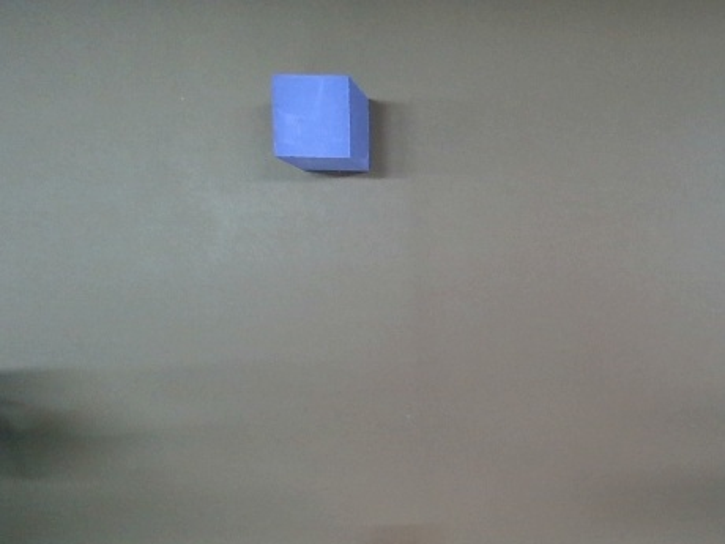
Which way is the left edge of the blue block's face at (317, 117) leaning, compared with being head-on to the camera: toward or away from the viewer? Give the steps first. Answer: Normal (right, down, forward): x=-0.21, y=0.24, z=-0.95
Result: away from the viewer
